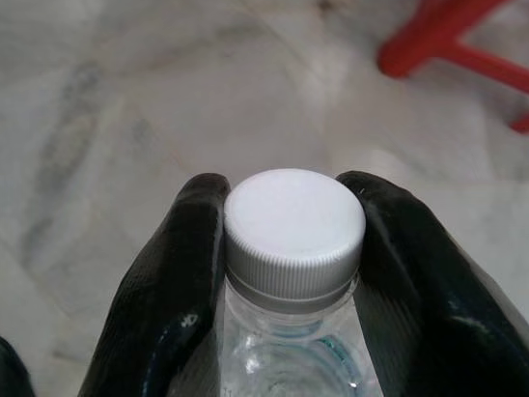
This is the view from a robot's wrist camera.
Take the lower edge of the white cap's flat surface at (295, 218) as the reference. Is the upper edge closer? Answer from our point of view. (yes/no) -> no
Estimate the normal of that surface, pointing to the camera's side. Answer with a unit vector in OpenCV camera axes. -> [0.04, -0.73, -0.68]
